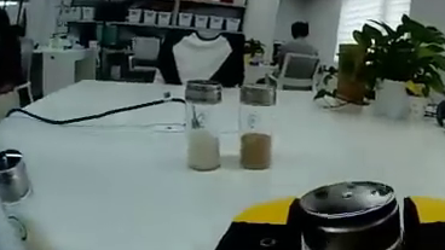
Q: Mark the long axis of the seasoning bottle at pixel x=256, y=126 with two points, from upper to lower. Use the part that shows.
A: x=257, y=84 and x=256, y=168
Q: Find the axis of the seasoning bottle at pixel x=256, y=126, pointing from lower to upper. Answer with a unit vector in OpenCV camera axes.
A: x=0.00, y=-0.96, z=-0.29
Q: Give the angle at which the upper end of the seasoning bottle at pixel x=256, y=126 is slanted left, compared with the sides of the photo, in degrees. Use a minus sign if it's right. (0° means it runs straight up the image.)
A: -1
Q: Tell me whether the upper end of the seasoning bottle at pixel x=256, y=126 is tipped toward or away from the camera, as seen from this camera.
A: Toward the camera.
